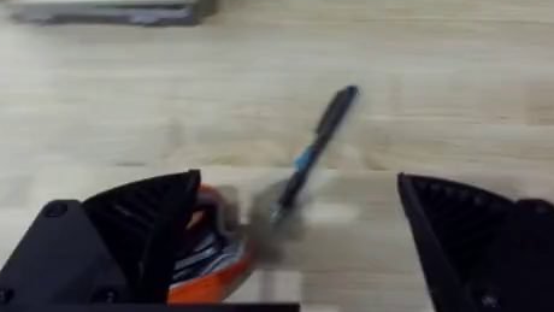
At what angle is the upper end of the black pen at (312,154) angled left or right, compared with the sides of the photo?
29 degrees right
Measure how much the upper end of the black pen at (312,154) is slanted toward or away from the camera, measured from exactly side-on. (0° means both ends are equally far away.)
8 degrees away
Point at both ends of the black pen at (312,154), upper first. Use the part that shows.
(351,84) and (272,224)
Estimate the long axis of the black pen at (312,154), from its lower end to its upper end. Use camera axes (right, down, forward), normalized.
(0.49, -0.87, 0.09)
